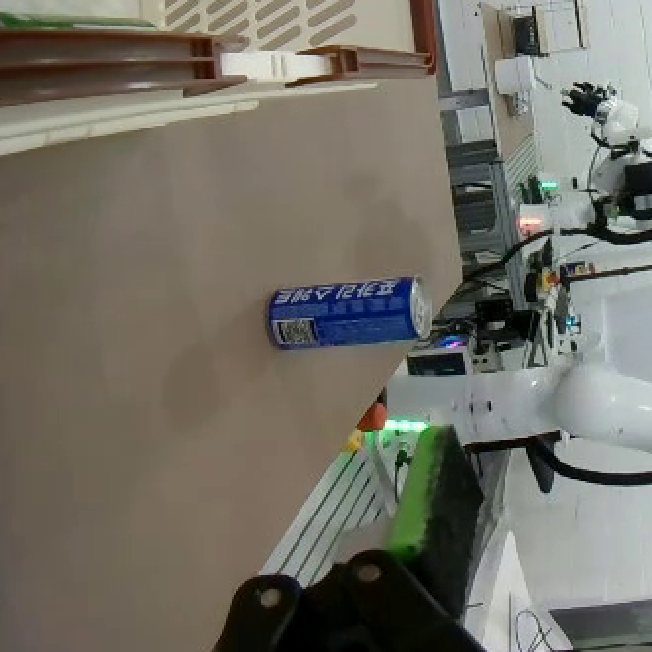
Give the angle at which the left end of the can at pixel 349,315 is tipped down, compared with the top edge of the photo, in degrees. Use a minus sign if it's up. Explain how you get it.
Ends: left 268,325; right 430,304
Result: 8
